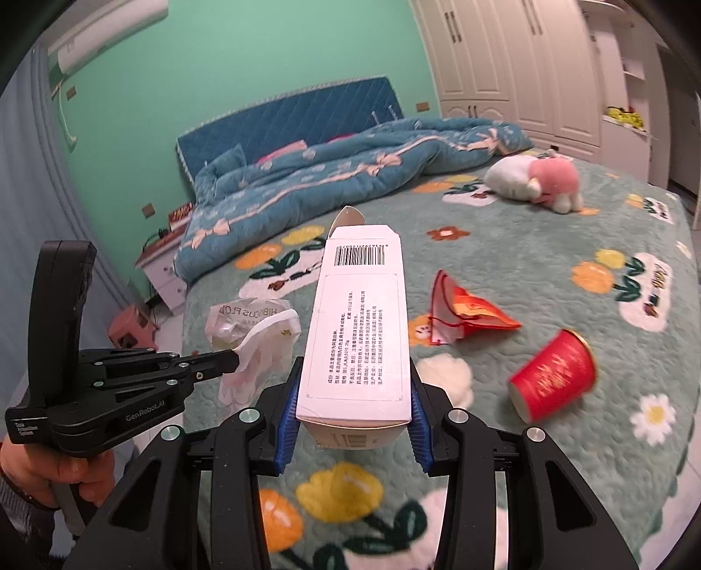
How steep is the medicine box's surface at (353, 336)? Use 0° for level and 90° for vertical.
16°

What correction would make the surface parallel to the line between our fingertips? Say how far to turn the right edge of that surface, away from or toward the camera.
turn it 6° away from the camera

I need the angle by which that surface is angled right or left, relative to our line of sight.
5° left

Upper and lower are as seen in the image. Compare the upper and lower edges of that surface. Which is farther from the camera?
the upper edge

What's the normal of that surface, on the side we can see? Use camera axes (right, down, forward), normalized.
[-0.09, -0.67, -0.74]

